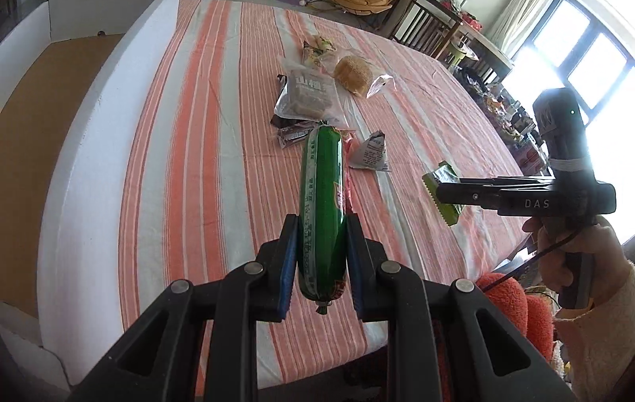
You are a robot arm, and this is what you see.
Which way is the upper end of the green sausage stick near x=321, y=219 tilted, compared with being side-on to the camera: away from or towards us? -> away from us
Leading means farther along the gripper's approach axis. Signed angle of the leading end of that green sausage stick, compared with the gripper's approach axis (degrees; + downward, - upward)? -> -36
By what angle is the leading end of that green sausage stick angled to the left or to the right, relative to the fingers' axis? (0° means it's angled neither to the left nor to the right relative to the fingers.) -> 2 degrees to the right
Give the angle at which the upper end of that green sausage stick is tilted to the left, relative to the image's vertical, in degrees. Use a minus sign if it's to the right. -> -1
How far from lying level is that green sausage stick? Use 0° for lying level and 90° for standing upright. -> 1 degree
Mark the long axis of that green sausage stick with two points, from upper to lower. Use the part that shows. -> x=323, y=124 and x=319, y=314
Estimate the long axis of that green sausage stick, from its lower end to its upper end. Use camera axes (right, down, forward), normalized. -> x=0.03, y=-0.88, z=0.48
